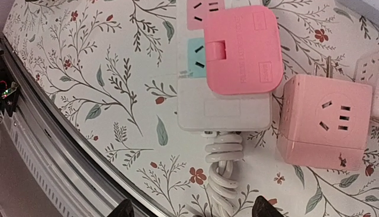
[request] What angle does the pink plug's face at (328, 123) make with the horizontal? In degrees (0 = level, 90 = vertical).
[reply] 2 degrees.
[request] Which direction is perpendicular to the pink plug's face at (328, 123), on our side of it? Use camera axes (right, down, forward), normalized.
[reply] (-0.35, 0.00, -0.94)
